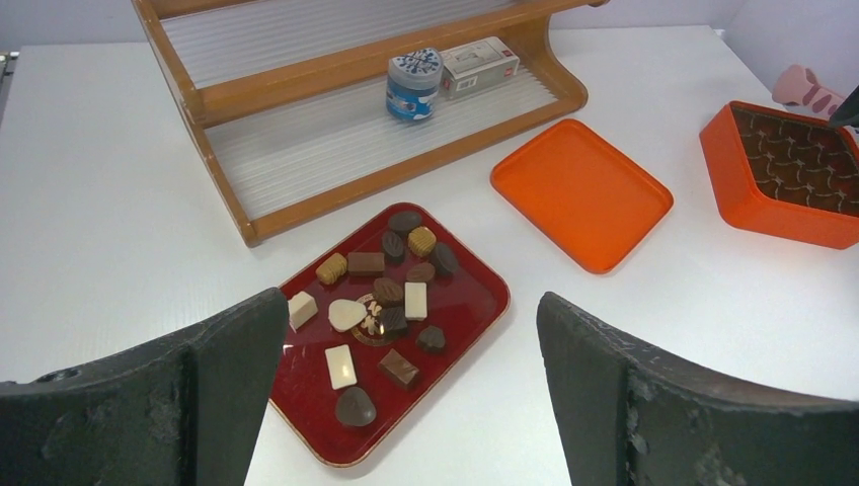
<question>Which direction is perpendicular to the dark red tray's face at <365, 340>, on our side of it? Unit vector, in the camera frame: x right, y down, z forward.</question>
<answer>(0.15, -0.51, -0.85)</answer>
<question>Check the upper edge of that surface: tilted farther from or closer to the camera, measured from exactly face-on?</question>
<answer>farther</answer>
